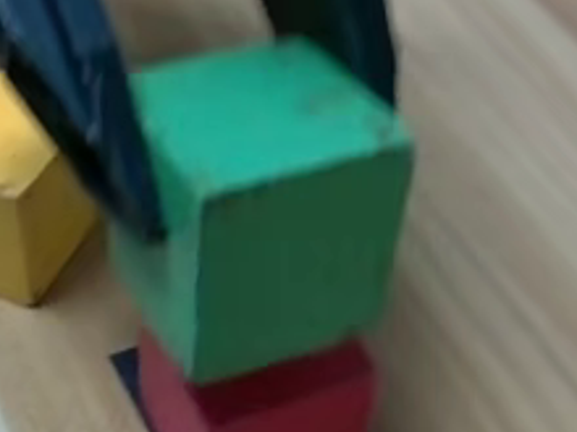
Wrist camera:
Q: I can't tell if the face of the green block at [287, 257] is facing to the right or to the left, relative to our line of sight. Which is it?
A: right
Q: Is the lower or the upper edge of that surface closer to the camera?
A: upper
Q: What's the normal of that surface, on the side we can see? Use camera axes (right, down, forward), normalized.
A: (0.46, 0.55, -0.70)
